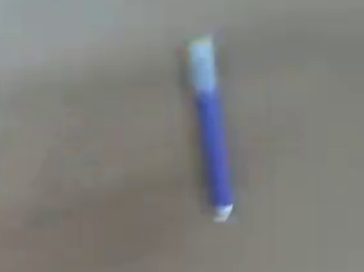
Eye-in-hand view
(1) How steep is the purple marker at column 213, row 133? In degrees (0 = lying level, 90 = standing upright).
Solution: 2°
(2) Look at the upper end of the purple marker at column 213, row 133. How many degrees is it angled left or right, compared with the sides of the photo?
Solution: Left by 8°
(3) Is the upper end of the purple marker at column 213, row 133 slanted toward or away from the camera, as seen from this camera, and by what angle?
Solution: Toward by 14°
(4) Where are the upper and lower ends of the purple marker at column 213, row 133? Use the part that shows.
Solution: column 199, row 38 and column 225, row 221
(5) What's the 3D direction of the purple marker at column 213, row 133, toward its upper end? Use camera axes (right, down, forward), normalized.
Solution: [-0.18, -0.96, -0.22]
